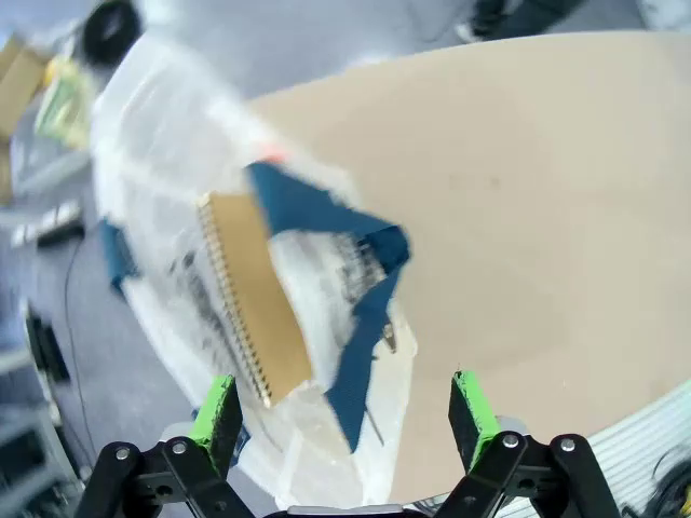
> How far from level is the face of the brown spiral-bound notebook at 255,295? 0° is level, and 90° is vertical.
68 degrees
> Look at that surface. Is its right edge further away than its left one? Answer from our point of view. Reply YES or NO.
YES
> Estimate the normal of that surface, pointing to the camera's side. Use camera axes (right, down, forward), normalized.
x=0.85, y=-0.25, z=-0.47
